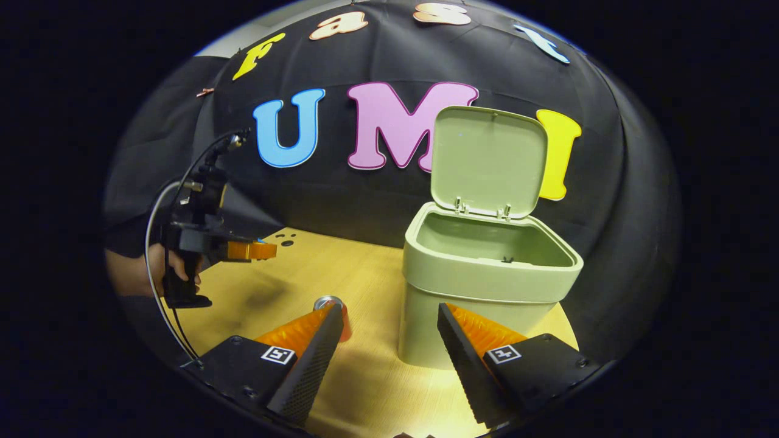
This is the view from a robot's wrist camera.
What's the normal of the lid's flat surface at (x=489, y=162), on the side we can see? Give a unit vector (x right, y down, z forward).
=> x=-0.34, y=0.40, z=-0.85
